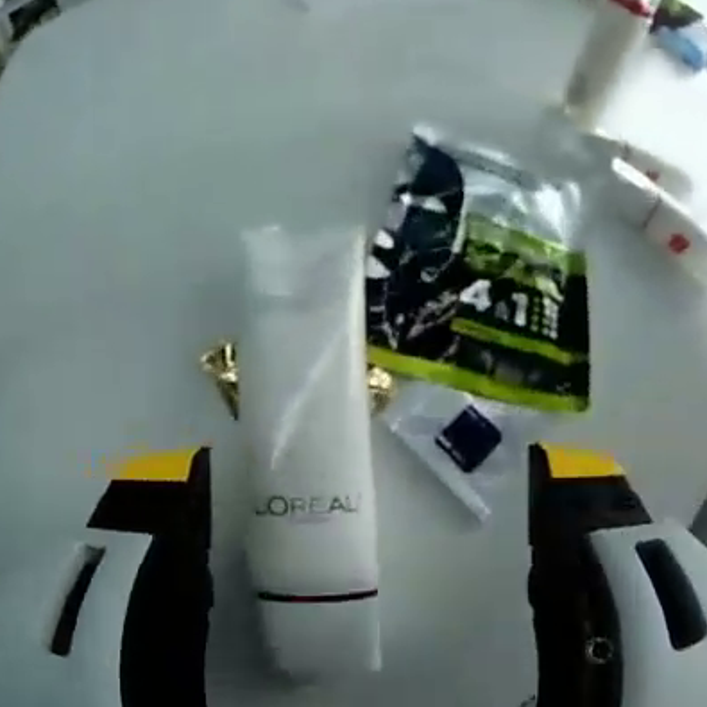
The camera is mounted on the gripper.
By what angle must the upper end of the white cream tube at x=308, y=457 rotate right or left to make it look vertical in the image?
Turn it 4 degrees right
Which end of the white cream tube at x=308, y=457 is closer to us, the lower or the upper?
Lower
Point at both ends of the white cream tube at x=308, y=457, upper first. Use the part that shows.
x=302, y=228 and x=330, y=676
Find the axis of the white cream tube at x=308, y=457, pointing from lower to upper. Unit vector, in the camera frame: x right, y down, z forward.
(-0.09, -0.91, 0.41)
